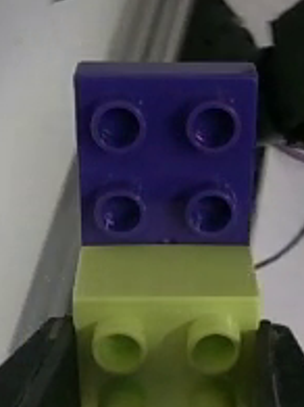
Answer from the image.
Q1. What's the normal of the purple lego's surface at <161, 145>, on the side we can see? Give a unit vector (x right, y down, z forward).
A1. (0.02, 0.31, -0.95)

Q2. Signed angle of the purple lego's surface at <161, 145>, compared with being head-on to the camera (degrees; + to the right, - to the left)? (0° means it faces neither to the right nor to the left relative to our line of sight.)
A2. 2

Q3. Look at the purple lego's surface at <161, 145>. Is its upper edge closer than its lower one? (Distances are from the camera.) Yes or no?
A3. yes

